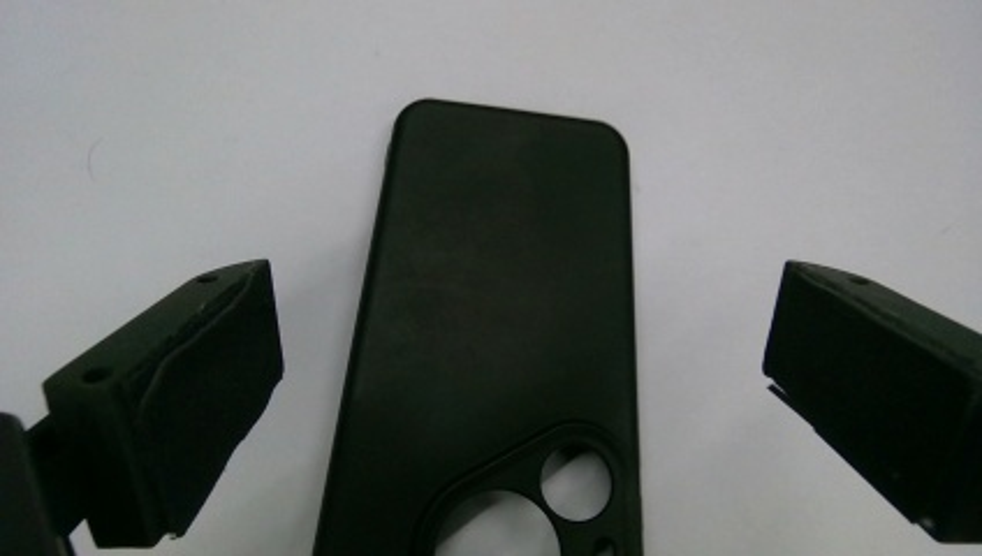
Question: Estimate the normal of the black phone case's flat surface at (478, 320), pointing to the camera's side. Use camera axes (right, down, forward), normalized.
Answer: (0.09, -0.39, -0.92)

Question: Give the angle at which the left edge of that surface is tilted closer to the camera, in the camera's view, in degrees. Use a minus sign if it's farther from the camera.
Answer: 4

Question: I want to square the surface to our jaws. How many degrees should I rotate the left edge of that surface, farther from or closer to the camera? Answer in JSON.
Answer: {"turn": "farther", "degrees": 5}

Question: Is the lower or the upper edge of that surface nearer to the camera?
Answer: Lower.

